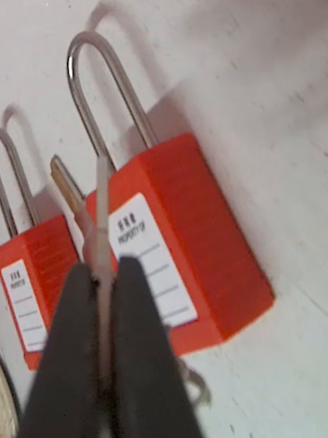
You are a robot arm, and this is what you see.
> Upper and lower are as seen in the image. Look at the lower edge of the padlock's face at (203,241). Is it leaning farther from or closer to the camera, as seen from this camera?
Closer
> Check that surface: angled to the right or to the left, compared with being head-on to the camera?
Right
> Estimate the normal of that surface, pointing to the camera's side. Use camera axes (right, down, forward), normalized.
[0.41, -0.24, -0.88]
